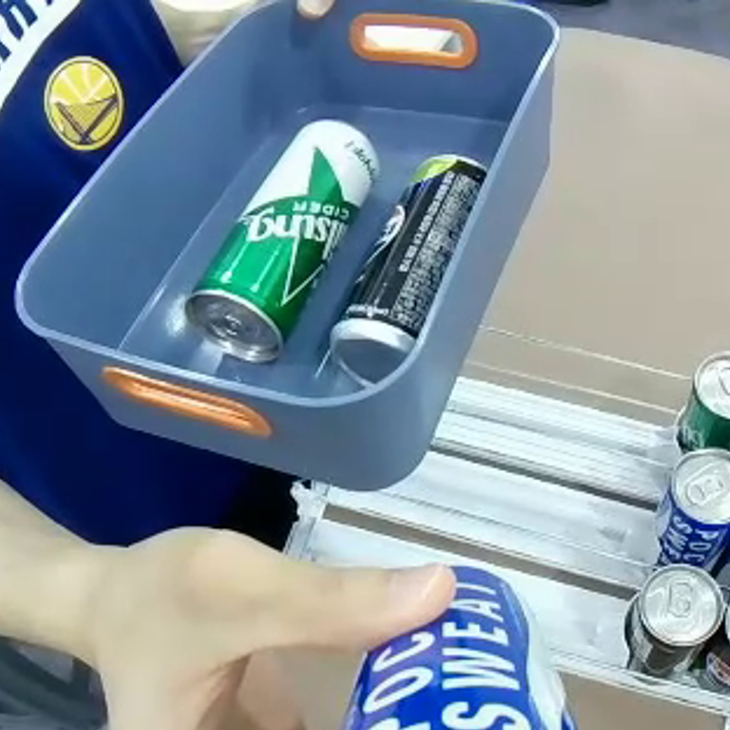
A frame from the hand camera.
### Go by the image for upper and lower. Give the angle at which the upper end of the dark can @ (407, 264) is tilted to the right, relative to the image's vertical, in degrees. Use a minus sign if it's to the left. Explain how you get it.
Ends: upper (461, 154); lower (355, 376)
Result: 26

